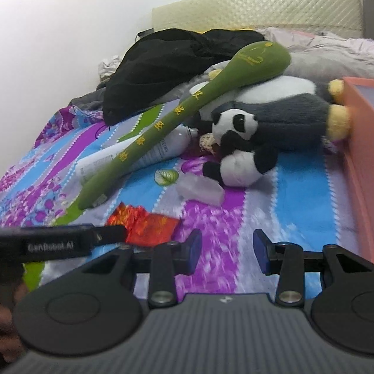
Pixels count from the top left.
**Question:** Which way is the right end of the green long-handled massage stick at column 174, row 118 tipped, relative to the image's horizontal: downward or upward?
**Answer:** Upward

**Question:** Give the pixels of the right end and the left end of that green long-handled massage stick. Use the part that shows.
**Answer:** column 283, row 45 and column 78, row 207

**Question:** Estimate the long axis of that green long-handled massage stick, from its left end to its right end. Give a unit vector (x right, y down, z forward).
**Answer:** x=0.77, y=-0.63, z=-0.12

